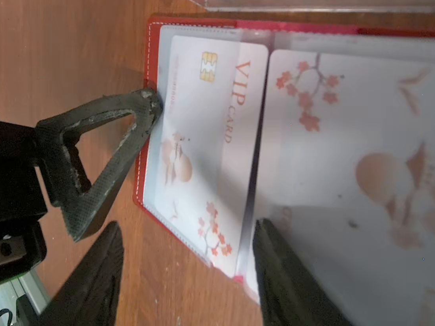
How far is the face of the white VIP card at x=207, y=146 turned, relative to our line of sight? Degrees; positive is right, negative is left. -43
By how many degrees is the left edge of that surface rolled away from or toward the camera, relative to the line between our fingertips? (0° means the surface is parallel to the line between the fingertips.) 47 degrees away
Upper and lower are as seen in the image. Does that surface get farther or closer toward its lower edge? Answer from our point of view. Farther
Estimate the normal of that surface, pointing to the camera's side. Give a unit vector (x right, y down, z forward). (-0.64, 0.24, -0.73)
